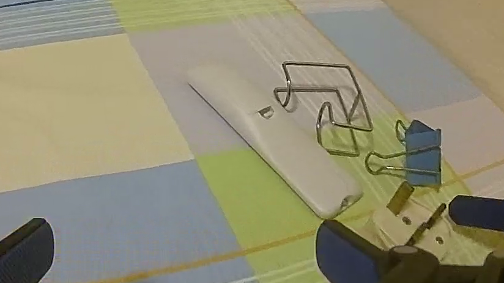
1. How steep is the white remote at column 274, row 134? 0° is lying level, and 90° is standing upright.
2°.
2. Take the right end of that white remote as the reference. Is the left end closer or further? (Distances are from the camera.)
Further.
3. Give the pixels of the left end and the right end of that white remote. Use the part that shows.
column 198, row 60 and column 348, row 209
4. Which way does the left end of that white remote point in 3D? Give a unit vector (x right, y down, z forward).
x=-0.64, y=-0.65, z=0.41
